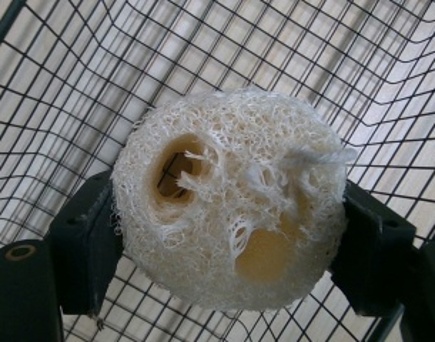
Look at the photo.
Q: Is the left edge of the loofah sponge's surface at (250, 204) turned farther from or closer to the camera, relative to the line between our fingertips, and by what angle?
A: Closer to the camera by 1 degree.
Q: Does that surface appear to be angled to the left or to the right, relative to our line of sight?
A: To the right.
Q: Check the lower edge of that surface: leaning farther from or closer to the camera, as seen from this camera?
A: Farther from the camera.
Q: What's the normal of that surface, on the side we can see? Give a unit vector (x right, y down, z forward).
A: (0.11, 0.15, -0.98)
